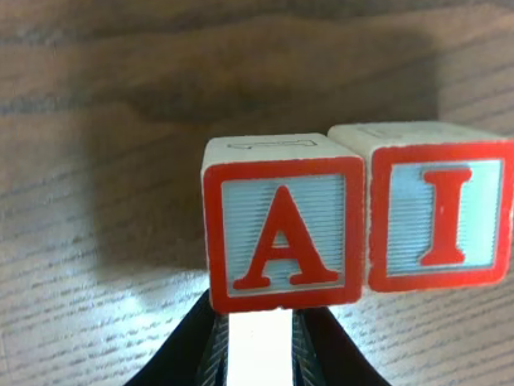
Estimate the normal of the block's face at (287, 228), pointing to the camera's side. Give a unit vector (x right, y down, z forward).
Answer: x=0.08, y=0.24, z=-0.97
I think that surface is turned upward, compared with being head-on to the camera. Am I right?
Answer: No.
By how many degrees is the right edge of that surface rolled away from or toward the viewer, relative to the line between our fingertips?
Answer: 4 degrees away from the viewer.
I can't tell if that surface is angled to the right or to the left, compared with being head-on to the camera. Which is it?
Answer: To the right.
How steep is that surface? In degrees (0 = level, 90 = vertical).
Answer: 3 degrees.
